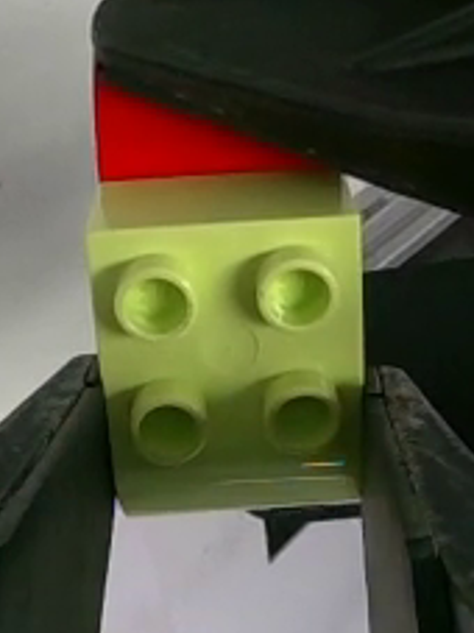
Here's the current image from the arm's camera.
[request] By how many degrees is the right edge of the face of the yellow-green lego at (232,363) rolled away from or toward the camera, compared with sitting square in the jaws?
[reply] 4° away.
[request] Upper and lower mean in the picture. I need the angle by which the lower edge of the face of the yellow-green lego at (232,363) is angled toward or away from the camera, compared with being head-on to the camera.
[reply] 27° away.
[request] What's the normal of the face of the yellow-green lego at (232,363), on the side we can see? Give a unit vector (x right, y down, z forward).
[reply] [0.02, 0.42, -0.91]
